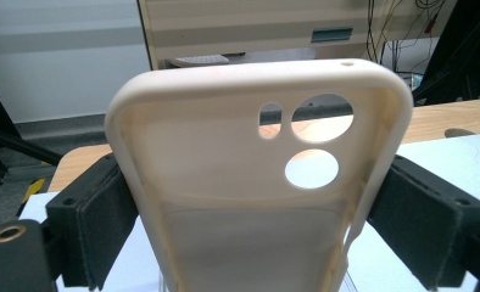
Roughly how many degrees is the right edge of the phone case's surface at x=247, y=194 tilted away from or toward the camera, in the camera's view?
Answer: 6 degrees away
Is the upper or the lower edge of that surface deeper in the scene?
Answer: Lower
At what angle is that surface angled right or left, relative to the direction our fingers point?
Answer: 1 degree right
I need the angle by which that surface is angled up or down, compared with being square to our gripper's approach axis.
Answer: 14 degrees down
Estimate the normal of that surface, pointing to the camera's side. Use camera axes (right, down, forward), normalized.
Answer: (0.07, 0.52, -0.85)
